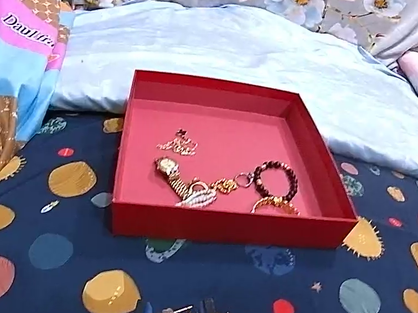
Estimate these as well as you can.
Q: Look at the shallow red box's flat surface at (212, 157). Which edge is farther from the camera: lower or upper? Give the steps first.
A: Normal (right, down, forward): [0.20, -0.74, -0.64]
Result: the upper edge
